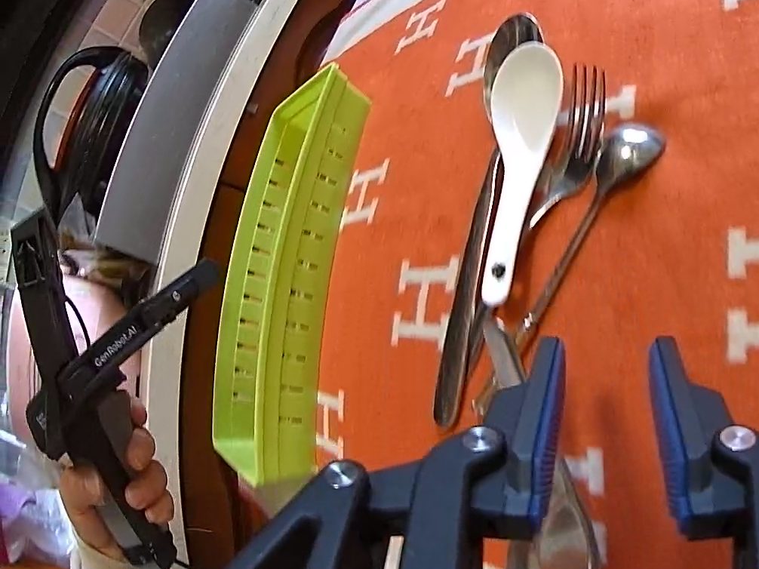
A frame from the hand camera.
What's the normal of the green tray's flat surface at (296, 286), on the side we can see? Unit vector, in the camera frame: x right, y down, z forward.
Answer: (0.67, -0.03, -0.74)
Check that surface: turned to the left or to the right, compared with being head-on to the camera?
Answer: right
